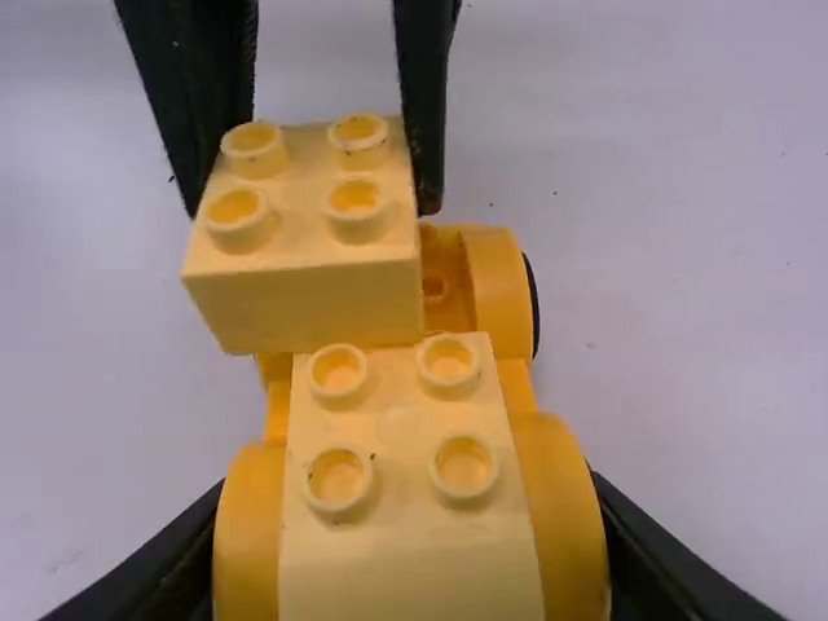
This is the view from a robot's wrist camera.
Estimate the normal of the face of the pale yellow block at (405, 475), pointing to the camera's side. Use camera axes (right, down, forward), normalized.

(-0.02, -0.61, -0.79)

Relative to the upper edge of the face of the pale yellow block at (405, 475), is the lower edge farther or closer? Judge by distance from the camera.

closer

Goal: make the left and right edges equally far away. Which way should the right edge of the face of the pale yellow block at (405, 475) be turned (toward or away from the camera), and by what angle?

turn it away from the camera by 2 degrees

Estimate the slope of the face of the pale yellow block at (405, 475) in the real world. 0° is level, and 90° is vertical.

3 degrees

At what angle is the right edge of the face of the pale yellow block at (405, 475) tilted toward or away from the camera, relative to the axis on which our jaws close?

0 degrees

